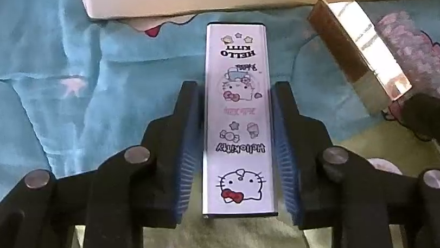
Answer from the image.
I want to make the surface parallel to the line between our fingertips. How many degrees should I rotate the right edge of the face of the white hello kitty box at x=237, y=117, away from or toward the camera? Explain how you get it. Normal (right, down, forward): [0.10, -0.26, -0.96]
Line between the fingertips: [1.00, 0.01, -0.04]
Result: turn it toward the camera by 7 deg
